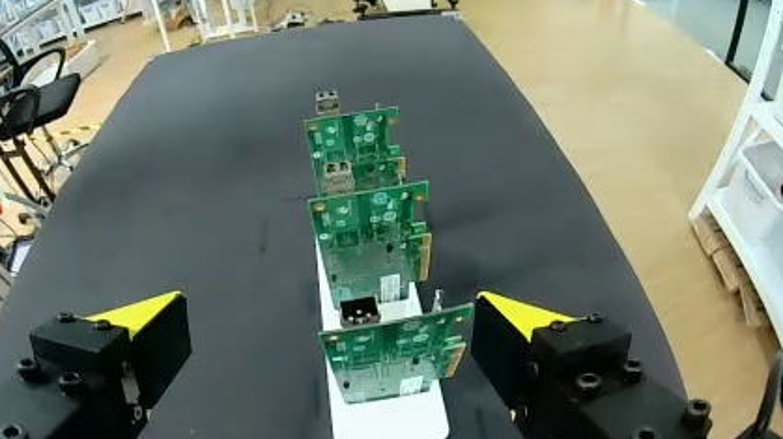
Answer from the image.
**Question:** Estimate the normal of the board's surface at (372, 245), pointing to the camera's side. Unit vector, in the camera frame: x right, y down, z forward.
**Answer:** (0.20, 0.74, -0.64)

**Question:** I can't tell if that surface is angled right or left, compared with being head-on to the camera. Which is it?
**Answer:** Right

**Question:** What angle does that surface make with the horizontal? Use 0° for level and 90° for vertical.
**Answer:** 89 degrees

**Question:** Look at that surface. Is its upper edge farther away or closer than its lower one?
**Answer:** Closer

